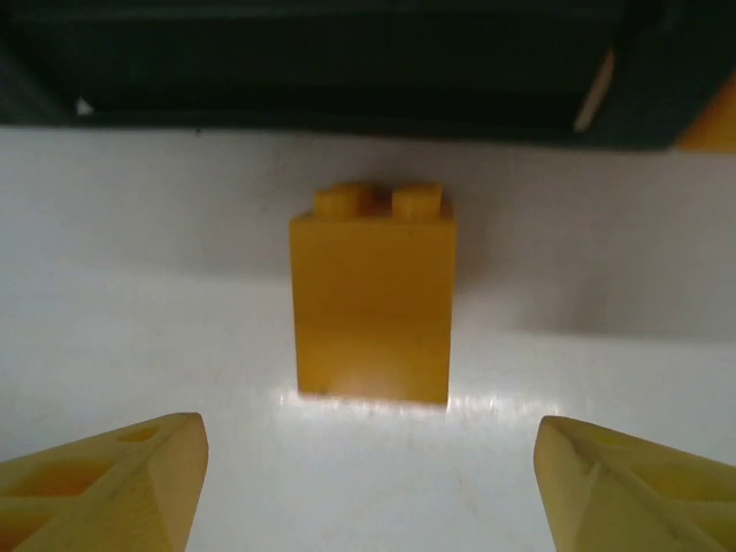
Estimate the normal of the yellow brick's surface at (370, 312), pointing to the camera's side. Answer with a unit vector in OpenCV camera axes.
(-0.18, 0.27, -0.95)
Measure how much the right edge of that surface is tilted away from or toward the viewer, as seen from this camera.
toward by 11°
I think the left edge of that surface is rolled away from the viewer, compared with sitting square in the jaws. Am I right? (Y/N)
Y
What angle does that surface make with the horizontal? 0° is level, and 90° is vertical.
1°
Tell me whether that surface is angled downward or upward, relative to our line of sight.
down
